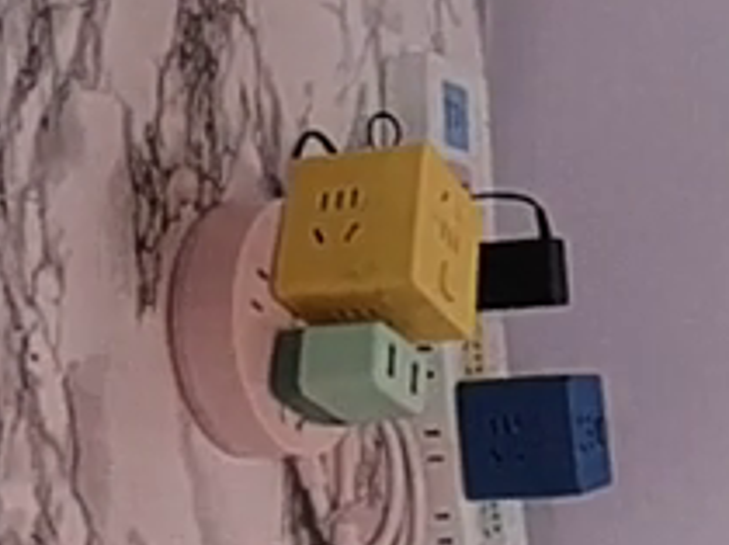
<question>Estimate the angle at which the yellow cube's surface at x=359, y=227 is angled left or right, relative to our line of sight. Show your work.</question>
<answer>Normal (right, down, forward): (-0.43, -0.42, -0.80)
Result: left by 29°</answer>
